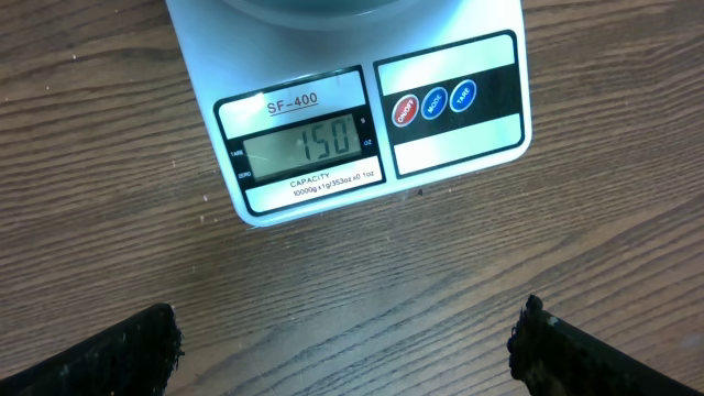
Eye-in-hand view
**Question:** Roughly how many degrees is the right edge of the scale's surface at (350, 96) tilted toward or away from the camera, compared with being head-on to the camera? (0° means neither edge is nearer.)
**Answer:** 7 degrees away

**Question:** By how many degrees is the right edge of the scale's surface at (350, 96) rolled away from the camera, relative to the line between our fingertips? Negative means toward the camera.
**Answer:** 7

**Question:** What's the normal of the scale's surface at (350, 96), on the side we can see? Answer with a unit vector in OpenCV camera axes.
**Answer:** (0.12, 0.27, -0.95)

